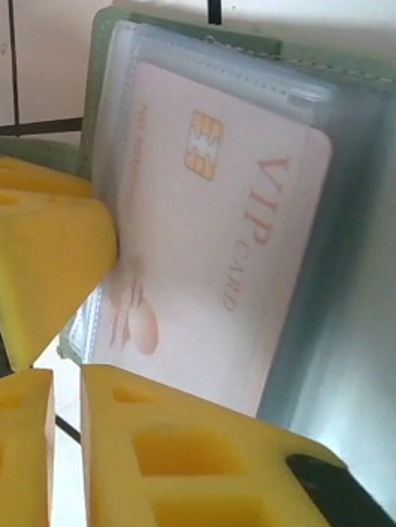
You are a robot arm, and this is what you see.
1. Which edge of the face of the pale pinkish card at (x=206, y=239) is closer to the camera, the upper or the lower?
The upper edge
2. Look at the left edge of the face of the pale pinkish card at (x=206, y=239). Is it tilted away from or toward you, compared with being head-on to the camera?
Away
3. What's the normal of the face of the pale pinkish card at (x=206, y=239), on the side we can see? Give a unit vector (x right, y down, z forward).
[-0.74, 0.16, -0.65]
